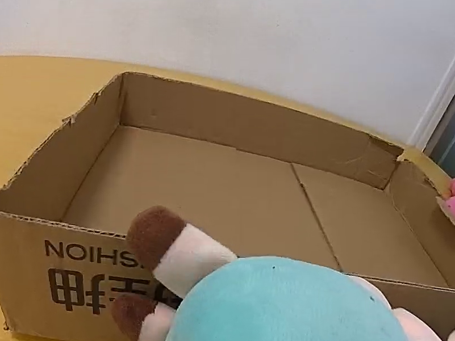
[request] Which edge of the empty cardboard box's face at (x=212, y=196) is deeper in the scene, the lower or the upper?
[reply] the upper edge
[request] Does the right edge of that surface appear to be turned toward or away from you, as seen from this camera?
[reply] away from me
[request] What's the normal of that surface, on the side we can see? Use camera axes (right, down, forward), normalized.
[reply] x=0.30, y=-0.86, z=-0.42
